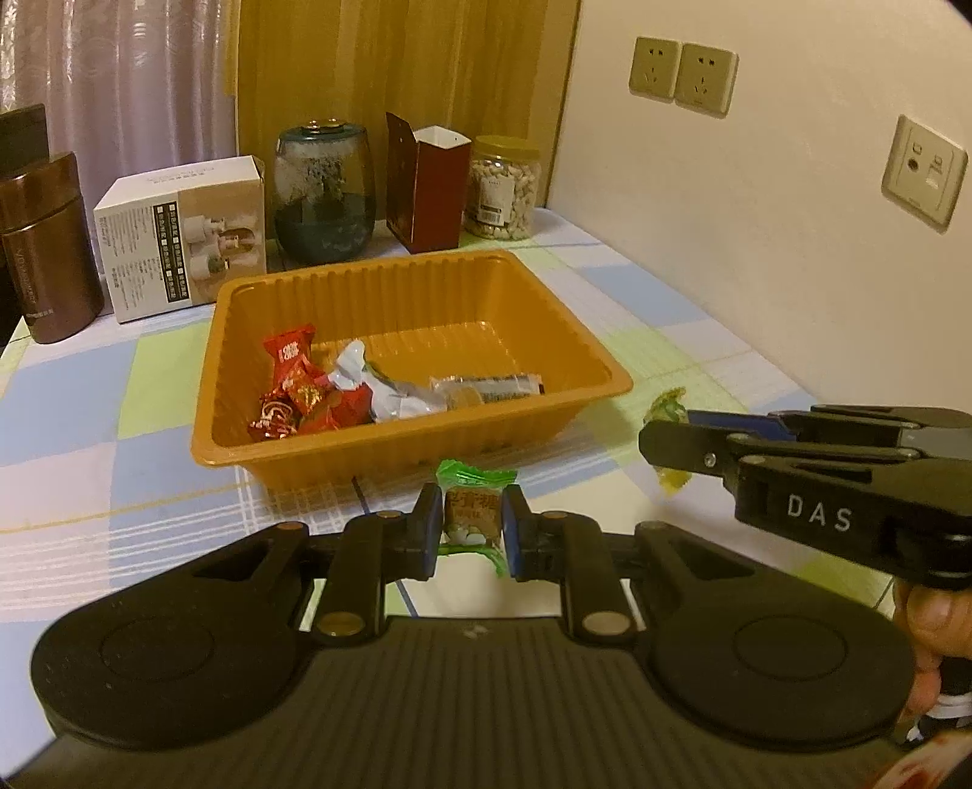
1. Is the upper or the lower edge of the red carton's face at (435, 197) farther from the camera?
The lower edge
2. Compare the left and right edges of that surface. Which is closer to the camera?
The left edge
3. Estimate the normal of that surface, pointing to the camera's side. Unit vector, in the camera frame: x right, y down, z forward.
[0.43, 0.64, -0.63]
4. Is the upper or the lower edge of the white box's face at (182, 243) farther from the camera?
The lower edge
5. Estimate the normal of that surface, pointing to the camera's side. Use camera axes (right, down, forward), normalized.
[0.50, 0.59, -0.63]
